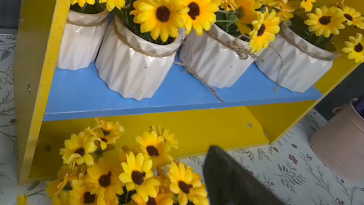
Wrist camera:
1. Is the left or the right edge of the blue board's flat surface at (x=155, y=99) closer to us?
left
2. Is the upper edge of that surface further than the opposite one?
yes
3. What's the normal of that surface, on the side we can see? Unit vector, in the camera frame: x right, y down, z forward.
(0.47, -0.63, -0.62)
